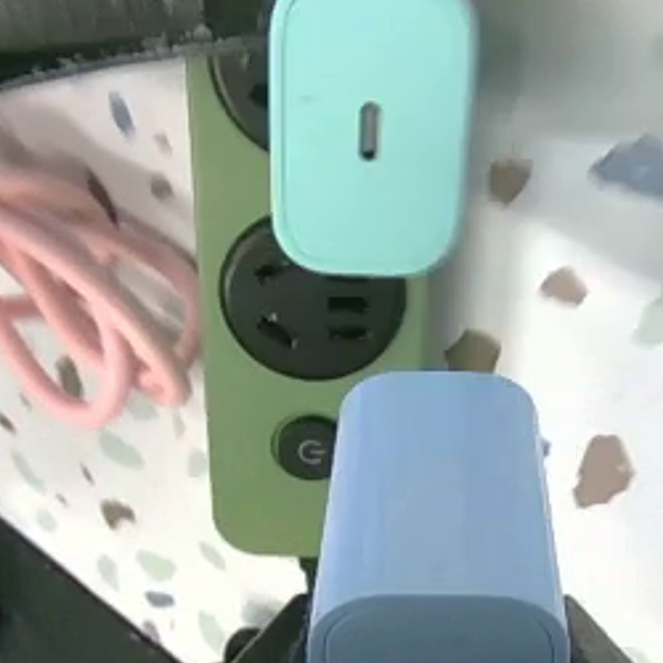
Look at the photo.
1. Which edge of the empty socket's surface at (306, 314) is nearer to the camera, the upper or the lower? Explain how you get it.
Normal (right, down, forward): (-0.04, 0.45, -0.89)
Result: the upper edge
